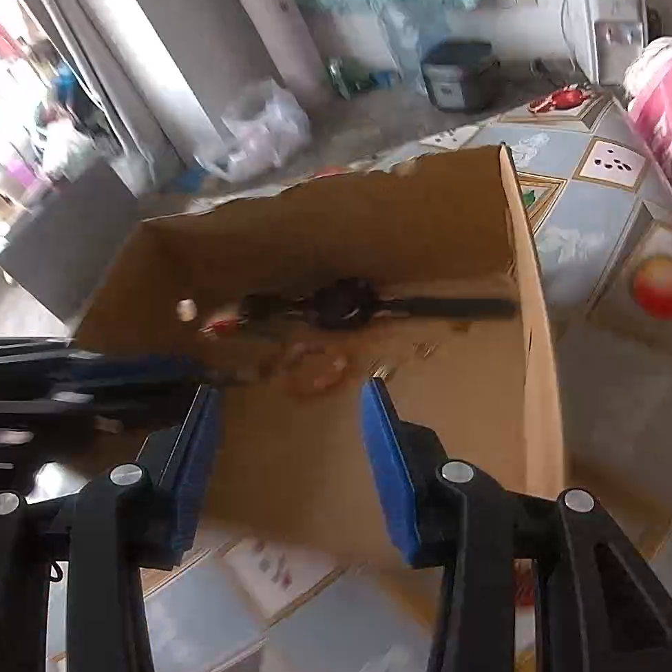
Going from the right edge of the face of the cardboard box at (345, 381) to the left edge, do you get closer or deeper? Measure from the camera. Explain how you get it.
Normal (right, down, forward): (-0.34, -0.52, -0.78)
Result: deeper
